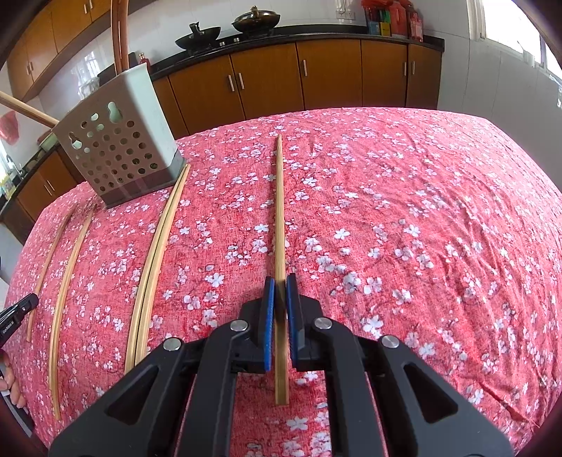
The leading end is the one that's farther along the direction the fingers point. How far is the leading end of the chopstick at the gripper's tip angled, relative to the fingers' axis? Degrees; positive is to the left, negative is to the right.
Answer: 0
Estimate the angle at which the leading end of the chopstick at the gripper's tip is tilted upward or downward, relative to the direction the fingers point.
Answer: up by 34 deg
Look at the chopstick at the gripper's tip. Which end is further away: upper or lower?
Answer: upper
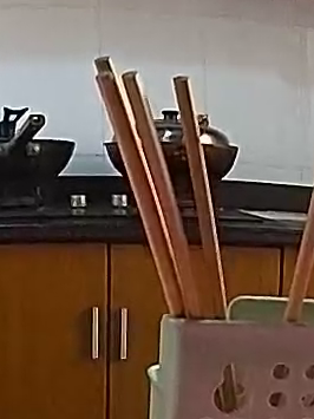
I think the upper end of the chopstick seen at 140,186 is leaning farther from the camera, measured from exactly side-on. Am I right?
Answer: no
